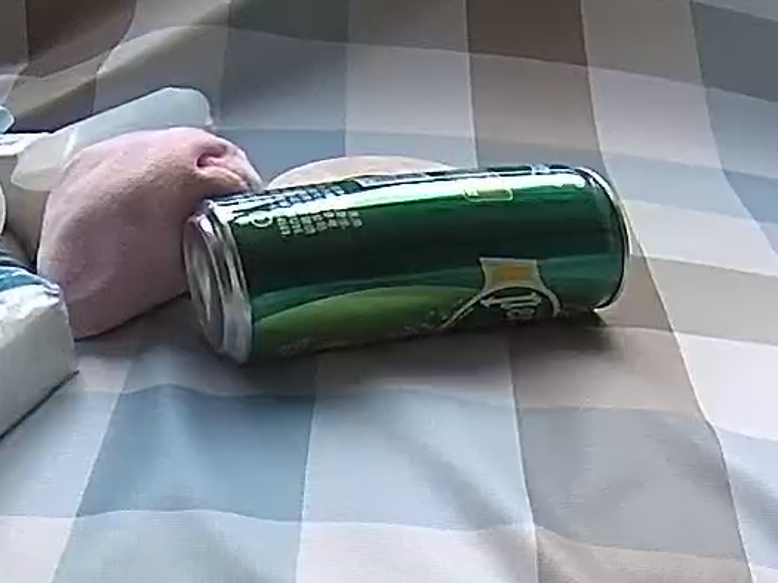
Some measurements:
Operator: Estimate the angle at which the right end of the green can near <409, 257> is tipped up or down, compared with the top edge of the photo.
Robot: up by 6 deg
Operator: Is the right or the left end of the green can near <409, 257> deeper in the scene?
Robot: the right end
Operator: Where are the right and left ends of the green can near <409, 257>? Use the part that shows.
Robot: <633, 242> and <186, 288>
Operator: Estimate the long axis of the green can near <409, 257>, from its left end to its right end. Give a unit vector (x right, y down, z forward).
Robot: x=0.92, y=-0.14, z=0.36
